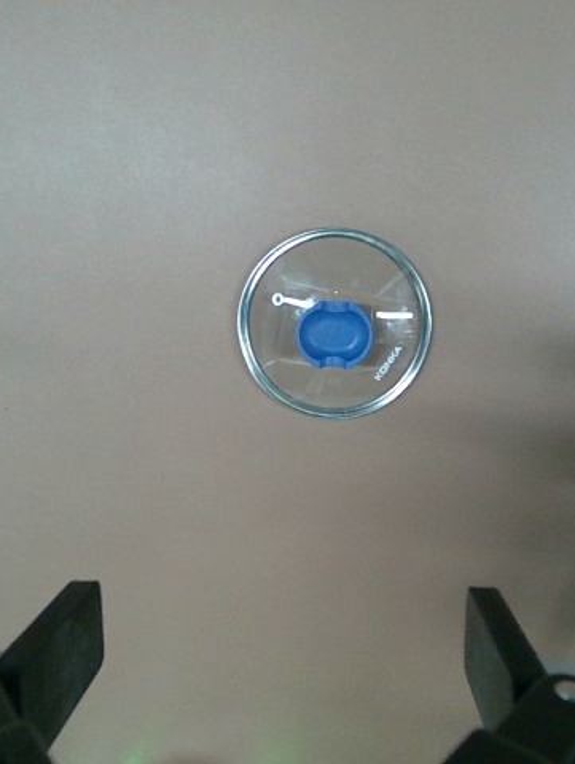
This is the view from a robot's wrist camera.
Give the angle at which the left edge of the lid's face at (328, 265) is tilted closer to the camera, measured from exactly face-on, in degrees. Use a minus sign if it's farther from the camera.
-1
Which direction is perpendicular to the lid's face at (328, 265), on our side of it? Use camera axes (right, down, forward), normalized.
(-0.09, 0.23, -0.97)
